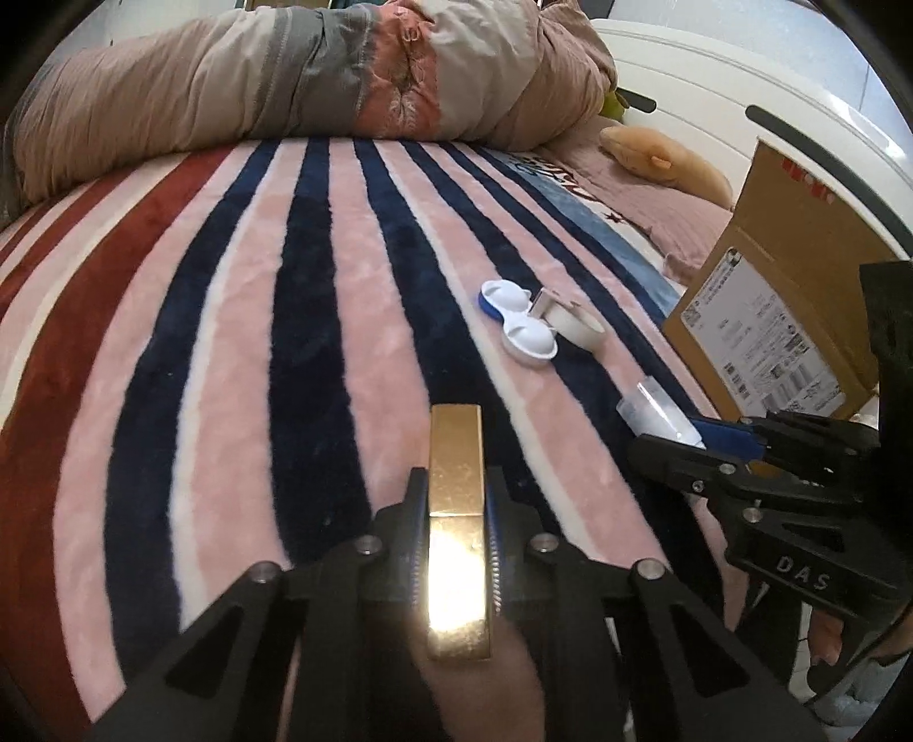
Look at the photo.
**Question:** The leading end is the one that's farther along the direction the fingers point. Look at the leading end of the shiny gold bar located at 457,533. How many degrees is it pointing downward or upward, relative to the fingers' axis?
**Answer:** 32° up

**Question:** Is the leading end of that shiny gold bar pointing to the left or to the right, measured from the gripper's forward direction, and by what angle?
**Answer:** 0°

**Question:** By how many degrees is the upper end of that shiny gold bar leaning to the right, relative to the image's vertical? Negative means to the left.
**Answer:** 0

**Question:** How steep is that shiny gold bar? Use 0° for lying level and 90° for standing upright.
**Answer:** 3°

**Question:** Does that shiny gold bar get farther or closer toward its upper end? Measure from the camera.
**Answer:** farther

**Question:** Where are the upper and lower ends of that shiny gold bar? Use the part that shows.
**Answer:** 456,404 and 458,659

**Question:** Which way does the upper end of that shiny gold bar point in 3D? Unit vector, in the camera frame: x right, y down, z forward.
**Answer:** x=-0.01, y=-0.70, z=0.71

